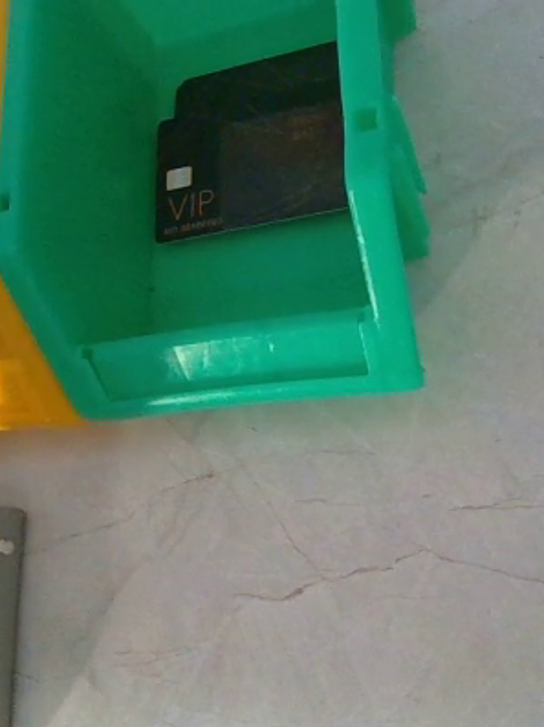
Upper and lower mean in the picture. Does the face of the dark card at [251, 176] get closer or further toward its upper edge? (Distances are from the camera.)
further
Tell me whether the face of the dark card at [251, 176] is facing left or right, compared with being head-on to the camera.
left
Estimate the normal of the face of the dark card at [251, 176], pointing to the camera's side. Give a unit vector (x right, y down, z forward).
(-0.33, -0.29, -0.90)
